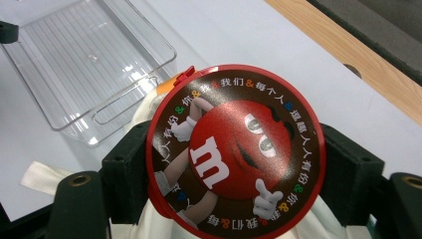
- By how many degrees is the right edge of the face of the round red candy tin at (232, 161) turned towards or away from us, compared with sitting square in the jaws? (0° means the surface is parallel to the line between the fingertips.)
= away by 1 deg
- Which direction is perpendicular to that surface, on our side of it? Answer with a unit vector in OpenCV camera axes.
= (0.02, -0.05, -1.00)
